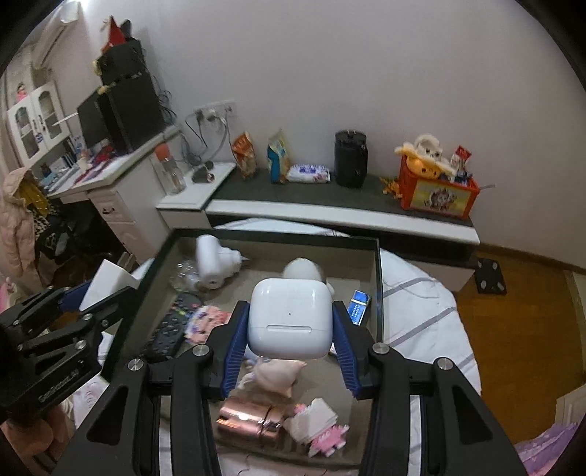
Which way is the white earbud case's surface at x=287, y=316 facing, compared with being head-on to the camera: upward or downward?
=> up
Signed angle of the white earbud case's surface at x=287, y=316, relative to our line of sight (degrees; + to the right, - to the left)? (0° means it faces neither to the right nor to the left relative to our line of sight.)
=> 1
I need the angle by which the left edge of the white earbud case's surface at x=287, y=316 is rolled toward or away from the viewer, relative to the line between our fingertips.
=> 1 degree toward
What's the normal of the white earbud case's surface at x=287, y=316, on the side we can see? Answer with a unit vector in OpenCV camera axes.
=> x=0.03, y=-0.61, z=-0.79
